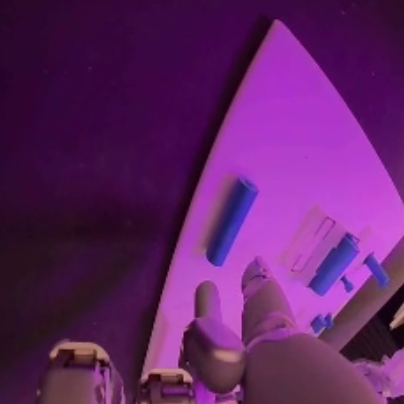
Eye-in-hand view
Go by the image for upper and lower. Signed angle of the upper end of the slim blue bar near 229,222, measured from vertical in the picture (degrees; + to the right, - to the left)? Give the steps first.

Ends: upper 249,181; lower 211,263
Result: 25

